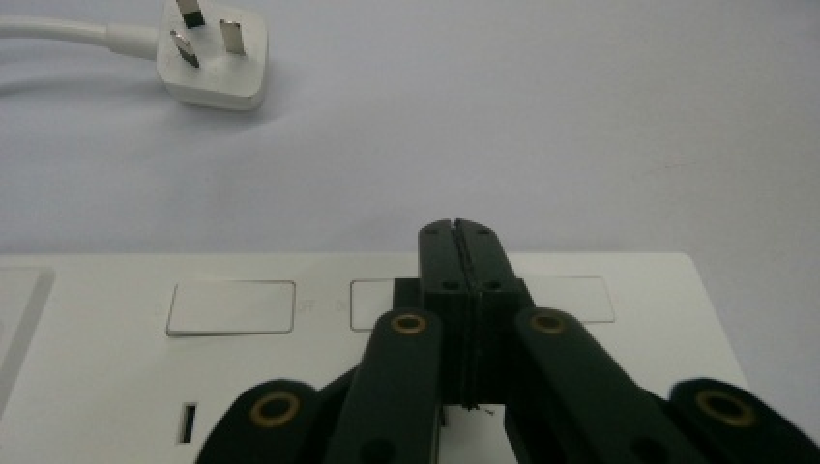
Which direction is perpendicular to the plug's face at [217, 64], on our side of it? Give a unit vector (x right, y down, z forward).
[0.30, 0.05, -0.95]
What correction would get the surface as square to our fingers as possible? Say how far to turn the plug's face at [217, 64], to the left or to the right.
turn it 18 degrees left
